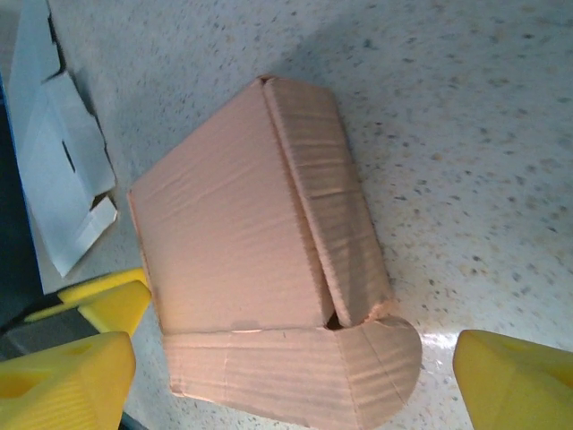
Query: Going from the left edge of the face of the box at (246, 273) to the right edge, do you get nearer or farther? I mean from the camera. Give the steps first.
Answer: Normal (right, down, forward): x=-0.68, y=0.10, z=-0.72
Result: nearer
